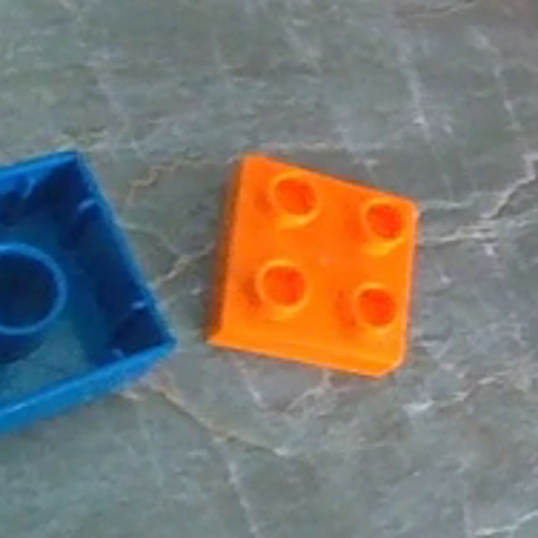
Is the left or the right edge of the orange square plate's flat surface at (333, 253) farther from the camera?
right
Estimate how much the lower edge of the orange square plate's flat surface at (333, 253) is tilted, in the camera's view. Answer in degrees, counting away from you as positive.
-18
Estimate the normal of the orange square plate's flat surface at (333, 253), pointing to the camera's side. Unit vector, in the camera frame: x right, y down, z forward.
x=0.26, y=-0.28, z=-0.92
